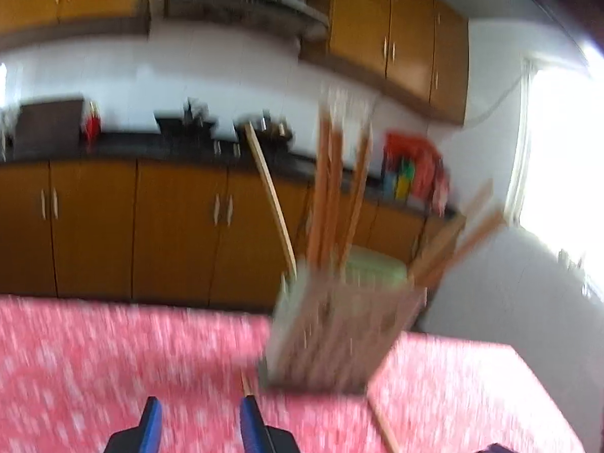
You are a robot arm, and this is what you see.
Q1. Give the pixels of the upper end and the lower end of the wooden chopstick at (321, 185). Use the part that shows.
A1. (325, 105) and (311, 266)

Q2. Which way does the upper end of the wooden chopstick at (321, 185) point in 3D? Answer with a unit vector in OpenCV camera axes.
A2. [0.08, -0.77, -0.63]

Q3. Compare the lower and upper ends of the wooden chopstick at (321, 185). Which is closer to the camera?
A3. The upper end.

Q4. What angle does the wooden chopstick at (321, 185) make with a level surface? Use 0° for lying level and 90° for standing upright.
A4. 62 degrees.

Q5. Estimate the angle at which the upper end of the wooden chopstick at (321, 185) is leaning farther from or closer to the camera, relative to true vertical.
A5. 27 degrees closer to the camera.

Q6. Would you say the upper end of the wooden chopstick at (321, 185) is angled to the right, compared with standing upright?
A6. No.

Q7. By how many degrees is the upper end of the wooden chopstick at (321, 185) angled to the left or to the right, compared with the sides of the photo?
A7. 5 degrees to the right.

